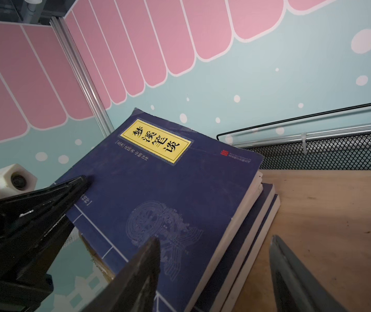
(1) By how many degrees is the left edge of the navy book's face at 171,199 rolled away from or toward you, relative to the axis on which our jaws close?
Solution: Away by 8°
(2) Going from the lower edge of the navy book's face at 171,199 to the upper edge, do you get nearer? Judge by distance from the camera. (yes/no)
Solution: No
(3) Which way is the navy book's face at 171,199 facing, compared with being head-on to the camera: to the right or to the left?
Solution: Left
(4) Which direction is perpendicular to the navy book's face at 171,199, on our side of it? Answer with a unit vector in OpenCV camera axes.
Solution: [-0.26, -0.60, -0.76]
